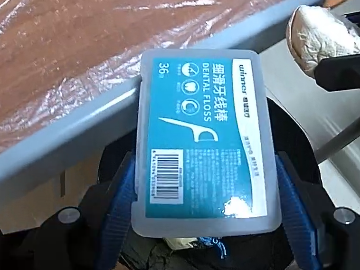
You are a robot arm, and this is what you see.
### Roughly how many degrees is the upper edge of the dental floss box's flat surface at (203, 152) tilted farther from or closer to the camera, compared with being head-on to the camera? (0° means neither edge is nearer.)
19° farther

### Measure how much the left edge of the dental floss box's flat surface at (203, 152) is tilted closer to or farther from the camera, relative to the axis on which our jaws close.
5° closer

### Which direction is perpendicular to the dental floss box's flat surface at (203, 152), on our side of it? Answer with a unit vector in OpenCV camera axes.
x=0.02, y=-0.37, z=-0.93

